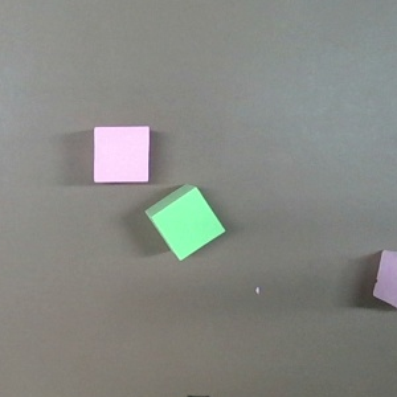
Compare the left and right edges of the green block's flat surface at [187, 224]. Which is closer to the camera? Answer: Left.
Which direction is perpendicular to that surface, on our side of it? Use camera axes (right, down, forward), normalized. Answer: x=0.22, y=0.08, z=-0.97
